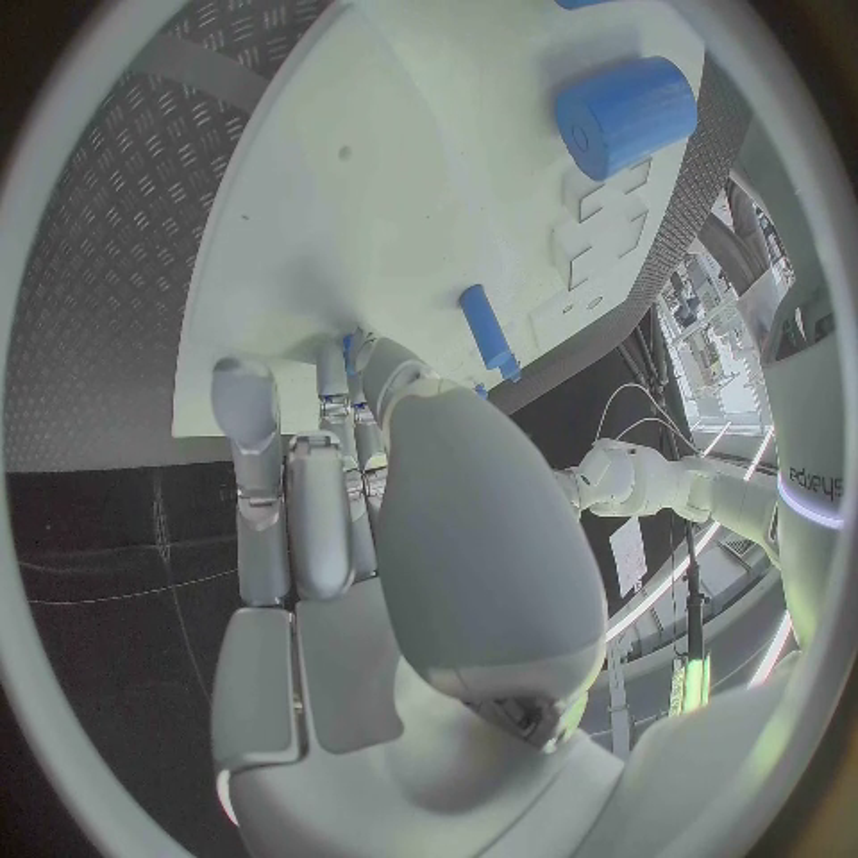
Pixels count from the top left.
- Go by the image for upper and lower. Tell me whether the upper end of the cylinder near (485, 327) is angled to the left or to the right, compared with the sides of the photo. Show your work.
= Ends: upper (468, 289); lower (502, 365)
Result: Left.
